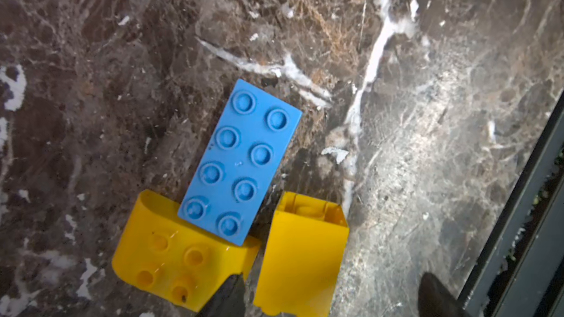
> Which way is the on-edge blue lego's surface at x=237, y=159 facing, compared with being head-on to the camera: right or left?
left
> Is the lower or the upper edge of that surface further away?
lower
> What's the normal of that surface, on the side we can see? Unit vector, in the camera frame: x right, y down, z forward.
[-0.08, 0.15, -0.99]
